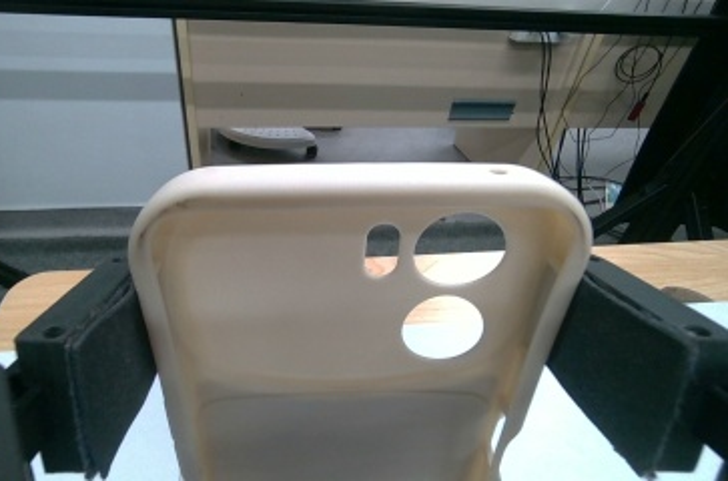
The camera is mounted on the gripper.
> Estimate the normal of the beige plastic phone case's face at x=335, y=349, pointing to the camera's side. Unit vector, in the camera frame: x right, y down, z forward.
[0.18, 0.41, -0.90]
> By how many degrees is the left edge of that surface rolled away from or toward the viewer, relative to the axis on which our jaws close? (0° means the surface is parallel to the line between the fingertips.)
toward the viewer by 4 degrees
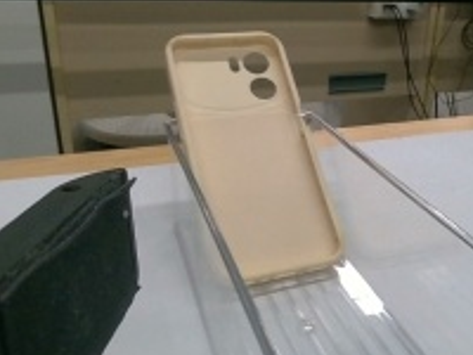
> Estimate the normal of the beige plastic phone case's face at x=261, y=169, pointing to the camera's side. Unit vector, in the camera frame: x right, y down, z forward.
[0.10, -0.42, -0.90]
